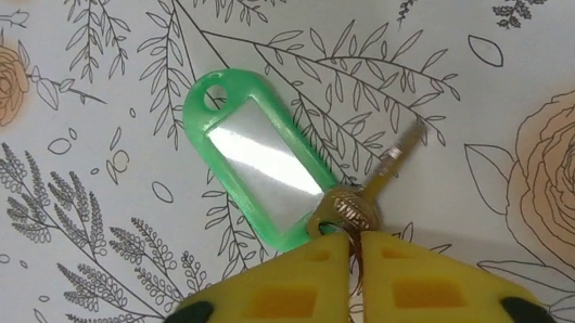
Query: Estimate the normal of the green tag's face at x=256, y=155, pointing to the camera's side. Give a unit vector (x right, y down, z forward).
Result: (-0.44, 0.08, -0.89)
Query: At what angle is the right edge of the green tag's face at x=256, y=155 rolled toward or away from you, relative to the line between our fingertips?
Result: 18 degrees toward me
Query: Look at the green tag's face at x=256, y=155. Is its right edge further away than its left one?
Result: Nope
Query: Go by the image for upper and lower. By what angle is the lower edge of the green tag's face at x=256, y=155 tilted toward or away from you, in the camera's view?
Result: 4 degrees away from me
